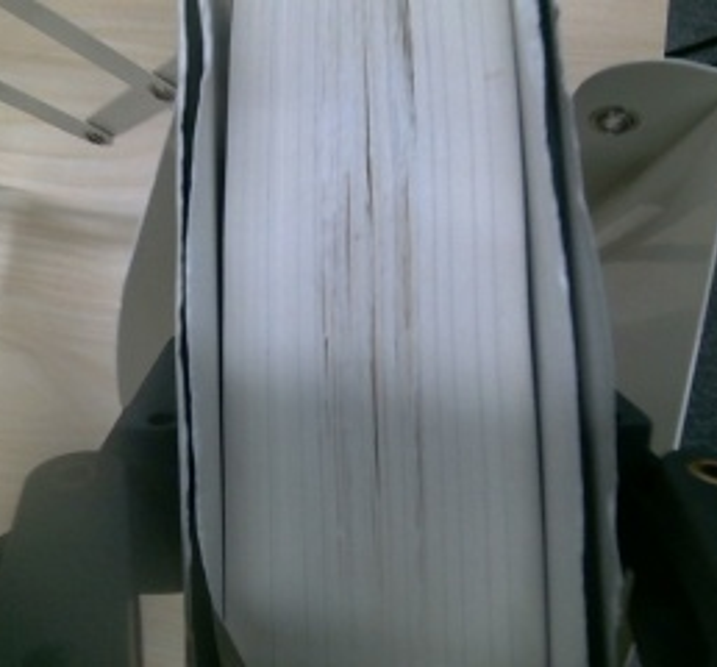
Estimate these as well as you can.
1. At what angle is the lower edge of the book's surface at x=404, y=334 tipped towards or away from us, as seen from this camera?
Towards by 4 deg.
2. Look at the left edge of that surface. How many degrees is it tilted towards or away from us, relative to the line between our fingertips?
Away by 4 deg.
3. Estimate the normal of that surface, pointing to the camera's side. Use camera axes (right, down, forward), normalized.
x=0.03, y=-0.08, z=-1.00
